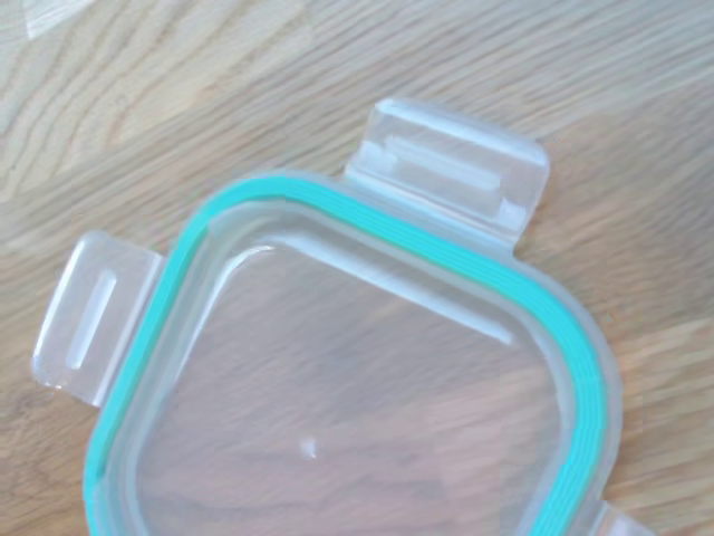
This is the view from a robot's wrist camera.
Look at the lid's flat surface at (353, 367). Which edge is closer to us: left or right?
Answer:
right
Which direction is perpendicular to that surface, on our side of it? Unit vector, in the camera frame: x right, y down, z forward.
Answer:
x=-0.39, y=-0.08, z=-0.92
